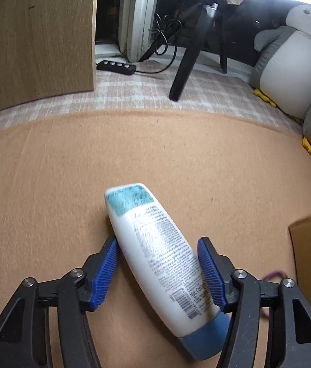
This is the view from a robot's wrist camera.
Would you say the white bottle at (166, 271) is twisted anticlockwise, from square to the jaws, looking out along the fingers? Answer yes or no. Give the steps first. Ends: upper (119, 183); lower (217, 352)
Axis, lower to upper (right, down, forward): [-0.47, -0.80, 0.37]
Fingers: [0.01, -0.21, 0.98]
Result: yes
